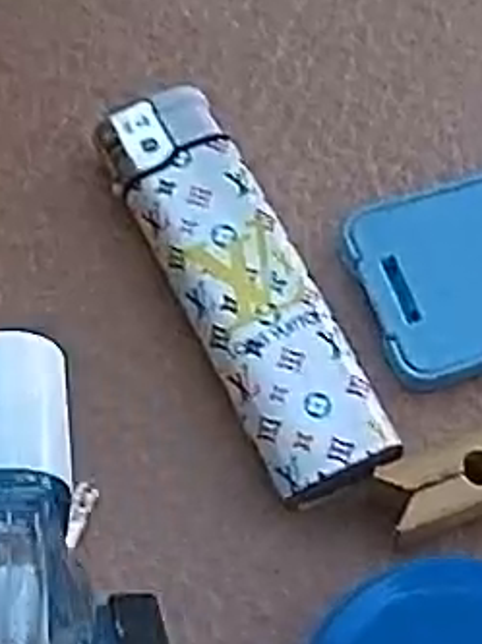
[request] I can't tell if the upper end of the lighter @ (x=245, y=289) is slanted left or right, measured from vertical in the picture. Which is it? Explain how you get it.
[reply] Ends: upper (x=143, y=94); lower (x=341, y=487)
Result: Left.
